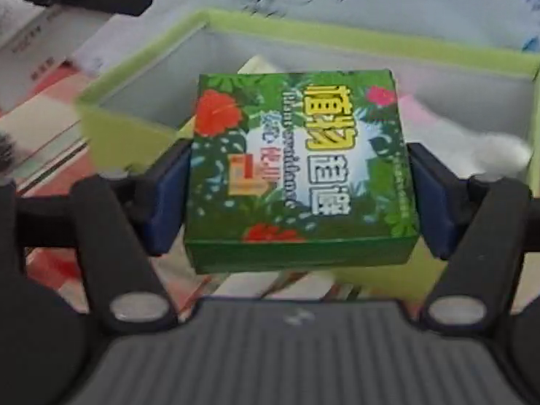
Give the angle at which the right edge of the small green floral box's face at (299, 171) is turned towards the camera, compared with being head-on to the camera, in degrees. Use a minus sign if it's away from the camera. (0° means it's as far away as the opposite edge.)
1

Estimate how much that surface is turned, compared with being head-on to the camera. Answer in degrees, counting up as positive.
32

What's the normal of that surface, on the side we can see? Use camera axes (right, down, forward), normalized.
x=-0.06, y=-0.47, z=-0.88

